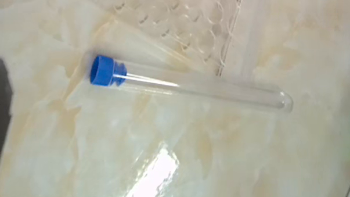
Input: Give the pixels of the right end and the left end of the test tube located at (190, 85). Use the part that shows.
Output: (292, 102) and (90, 68)
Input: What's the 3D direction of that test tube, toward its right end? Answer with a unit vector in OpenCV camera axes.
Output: (0.87, 0.12, 0.47)
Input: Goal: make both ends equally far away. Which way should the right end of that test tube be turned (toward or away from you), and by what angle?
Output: turn it toward me by 32 degrees
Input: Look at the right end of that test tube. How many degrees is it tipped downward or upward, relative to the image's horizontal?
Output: downward by 10 degrees
